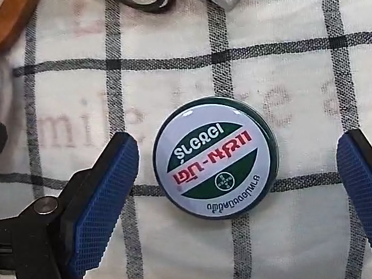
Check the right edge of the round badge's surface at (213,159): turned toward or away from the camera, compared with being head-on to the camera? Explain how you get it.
Normal (right, down, forward): (-0.23, 0.05, -0.97)
Result: toward the camera
